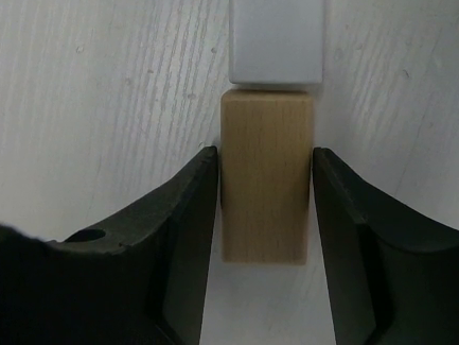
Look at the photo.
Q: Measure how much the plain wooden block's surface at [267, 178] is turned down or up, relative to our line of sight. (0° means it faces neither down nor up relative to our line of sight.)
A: Down by 17°.
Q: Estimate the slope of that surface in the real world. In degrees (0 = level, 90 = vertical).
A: 2°.
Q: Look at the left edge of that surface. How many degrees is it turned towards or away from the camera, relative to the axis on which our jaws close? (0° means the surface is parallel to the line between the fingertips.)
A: Away by 1°.
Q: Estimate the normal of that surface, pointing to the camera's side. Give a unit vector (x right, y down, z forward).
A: x=-0.12, y=0.28, z=-0.95
